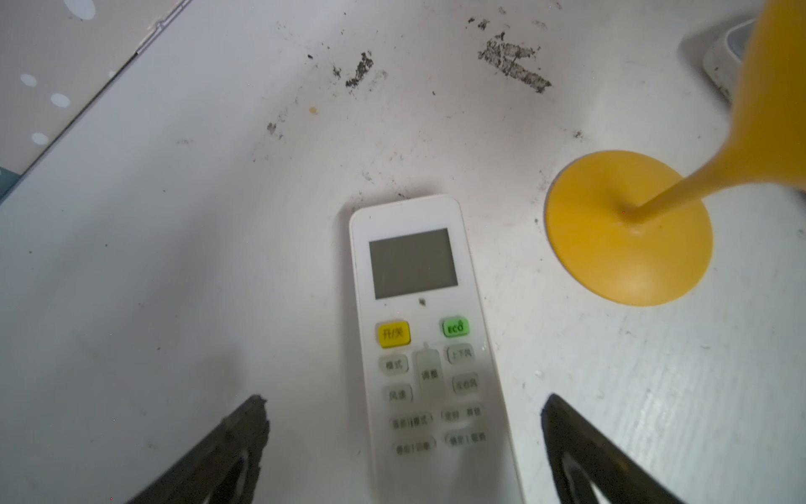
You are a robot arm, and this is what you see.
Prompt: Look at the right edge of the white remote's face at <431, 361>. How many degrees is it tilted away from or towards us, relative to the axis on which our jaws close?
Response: 5 degrees towards

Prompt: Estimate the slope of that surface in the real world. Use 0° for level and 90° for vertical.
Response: 1 degree

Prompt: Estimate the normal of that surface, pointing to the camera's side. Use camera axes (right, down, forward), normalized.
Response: x=-0.07, y=-0.25, z=-0.97

